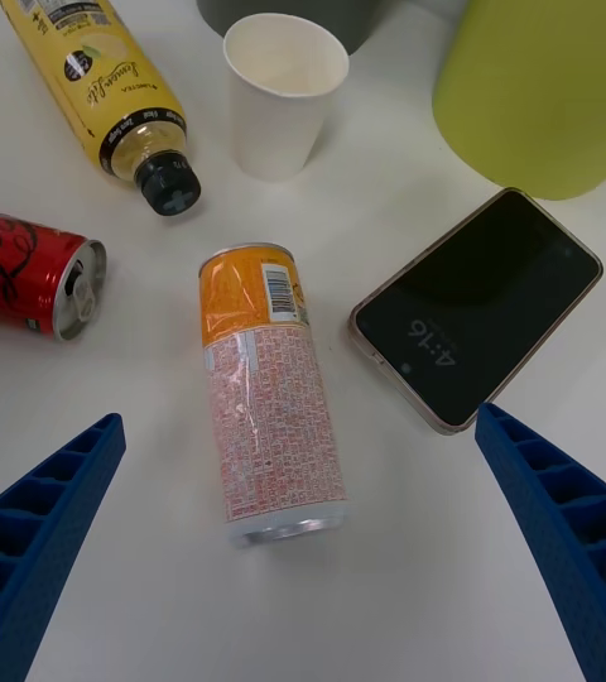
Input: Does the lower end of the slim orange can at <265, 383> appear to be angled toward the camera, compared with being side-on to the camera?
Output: Yep
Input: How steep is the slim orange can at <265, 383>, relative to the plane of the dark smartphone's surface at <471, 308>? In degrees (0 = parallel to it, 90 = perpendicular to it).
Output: 1°
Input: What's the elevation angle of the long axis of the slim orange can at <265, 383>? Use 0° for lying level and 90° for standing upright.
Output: 0°
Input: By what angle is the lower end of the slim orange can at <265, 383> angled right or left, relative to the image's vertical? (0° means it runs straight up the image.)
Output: 10° right
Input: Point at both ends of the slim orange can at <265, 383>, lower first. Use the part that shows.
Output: <292, 535> and <241, 245>
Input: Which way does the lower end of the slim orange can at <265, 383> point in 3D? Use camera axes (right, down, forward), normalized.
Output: x=0.20, y=0.91, z=-0.35
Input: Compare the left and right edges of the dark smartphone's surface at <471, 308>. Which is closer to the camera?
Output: The left edge
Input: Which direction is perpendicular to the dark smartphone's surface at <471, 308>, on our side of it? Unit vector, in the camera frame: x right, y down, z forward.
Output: x=0.19, y=-0.37, z=-0.91
